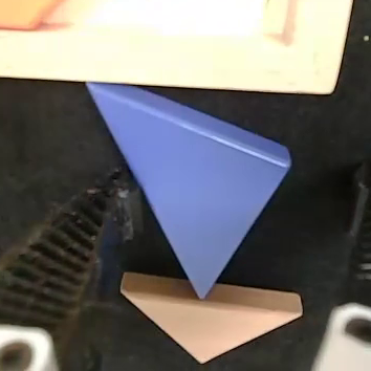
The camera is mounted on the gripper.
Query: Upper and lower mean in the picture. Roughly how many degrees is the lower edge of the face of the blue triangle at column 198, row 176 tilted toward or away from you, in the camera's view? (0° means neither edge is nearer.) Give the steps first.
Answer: Normal (right, down, forward): x=-0.01, y=0.55, z=-0.84
Result: Away by 32 degrees
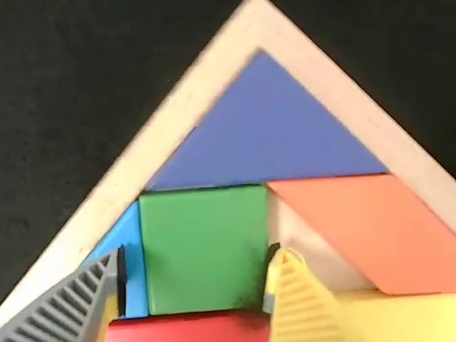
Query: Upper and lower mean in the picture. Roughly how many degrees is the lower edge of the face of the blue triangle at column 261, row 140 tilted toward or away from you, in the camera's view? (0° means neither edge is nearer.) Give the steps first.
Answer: Normal (right, down, forward): x=0.15, y=0.18, z=-0.97
Result: Away by 7 degrees
